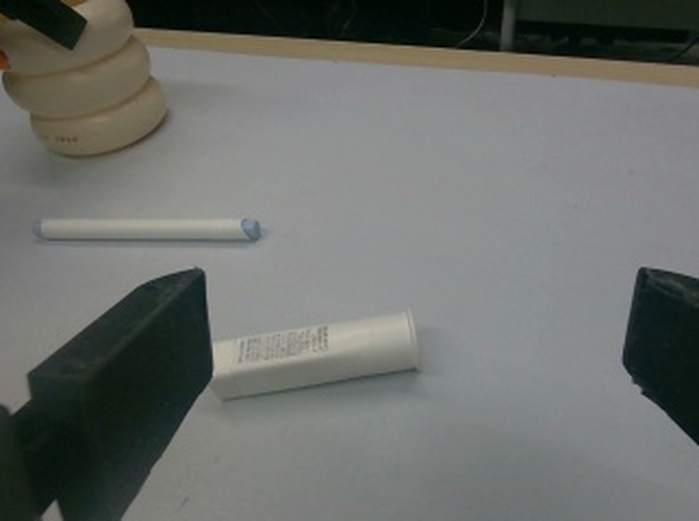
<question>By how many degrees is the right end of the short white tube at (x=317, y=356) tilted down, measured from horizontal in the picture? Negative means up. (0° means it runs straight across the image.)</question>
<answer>-9</answer>
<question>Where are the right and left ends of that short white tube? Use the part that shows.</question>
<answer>(x=417, y=339) and (x=210, y=372)</answer>
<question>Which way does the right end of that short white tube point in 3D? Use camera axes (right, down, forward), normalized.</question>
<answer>x=0.98, y=-0.16, z=-0.06</answer>
